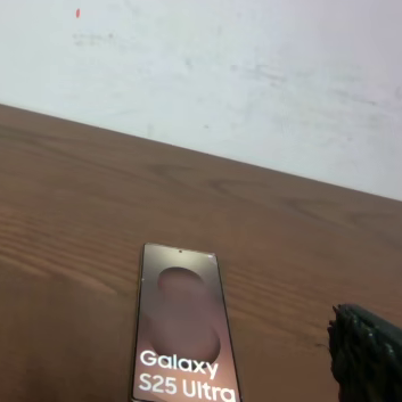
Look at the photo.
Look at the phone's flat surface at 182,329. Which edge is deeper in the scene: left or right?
Right
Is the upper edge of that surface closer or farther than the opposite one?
Farther
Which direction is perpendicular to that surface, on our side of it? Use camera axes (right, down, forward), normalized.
(0.25, -0.83, -0.50)
